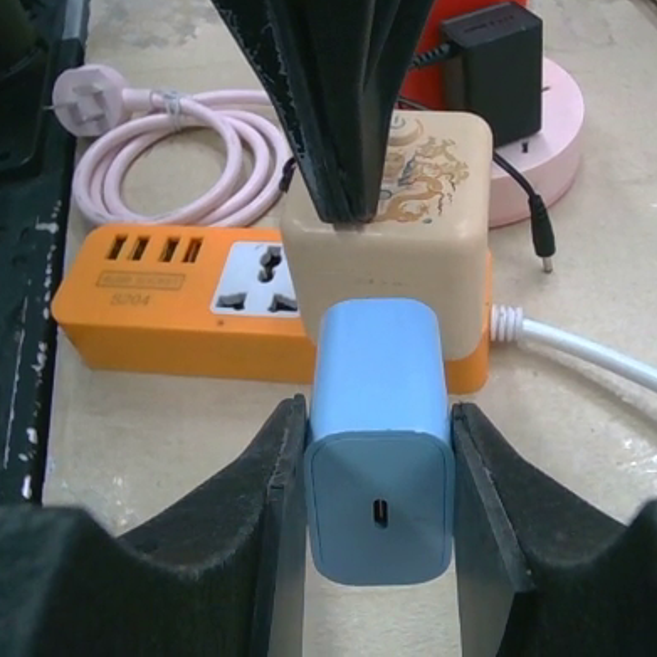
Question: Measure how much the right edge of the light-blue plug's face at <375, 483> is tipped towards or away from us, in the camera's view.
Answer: 1° towards.

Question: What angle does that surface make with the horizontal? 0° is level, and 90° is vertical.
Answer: 70°.

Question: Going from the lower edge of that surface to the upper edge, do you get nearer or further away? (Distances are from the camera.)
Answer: Nearer.

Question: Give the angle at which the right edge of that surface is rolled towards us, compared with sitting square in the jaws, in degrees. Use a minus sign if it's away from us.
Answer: 0

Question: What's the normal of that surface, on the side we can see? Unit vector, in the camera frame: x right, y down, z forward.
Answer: x=-0.07, y=0.55, z=-0.83

